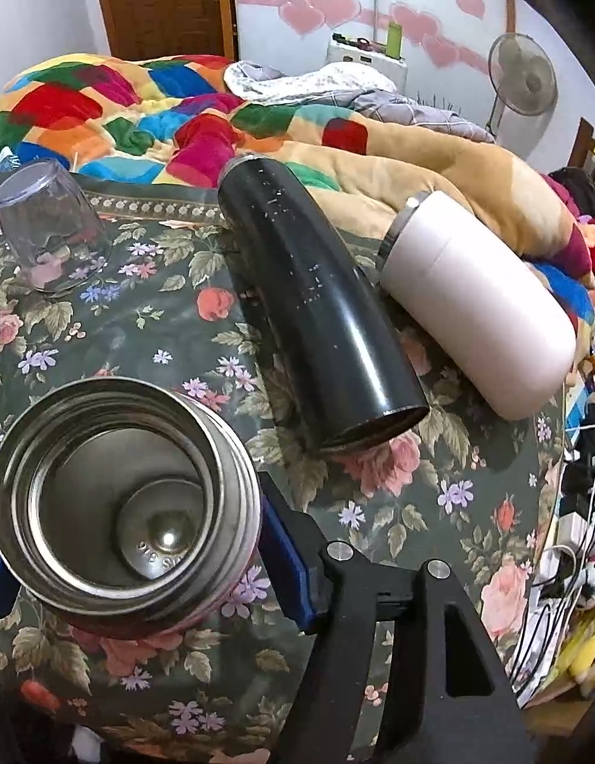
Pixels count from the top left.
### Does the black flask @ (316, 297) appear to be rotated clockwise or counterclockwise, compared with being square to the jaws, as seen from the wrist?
Counterclockwise

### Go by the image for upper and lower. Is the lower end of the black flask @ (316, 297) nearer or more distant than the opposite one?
Nearer

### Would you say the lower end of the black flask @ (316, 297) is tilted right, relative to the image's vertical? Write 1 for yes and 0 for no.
1

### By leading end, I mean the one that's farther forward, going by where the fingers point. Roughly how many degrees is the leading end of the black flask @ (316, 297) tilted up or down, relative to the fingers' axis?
Up by 48 degrees

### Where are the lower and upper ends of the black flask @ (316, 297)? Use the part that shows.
(375, 446) and (235, 160)

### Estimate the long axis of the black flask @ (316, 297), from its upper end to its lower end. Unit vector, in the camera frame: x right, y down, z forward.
[0.30, 0.87, -0.39]

